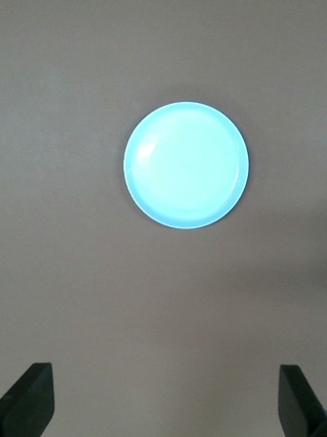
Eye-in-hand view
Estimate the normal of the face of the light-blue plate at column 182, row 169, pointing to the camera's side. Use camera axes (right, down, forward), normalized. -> (-0.07, 0.11, -0.99)
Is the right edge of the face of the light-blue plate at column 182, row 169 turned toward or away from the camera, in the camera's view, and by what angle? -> 1° toward
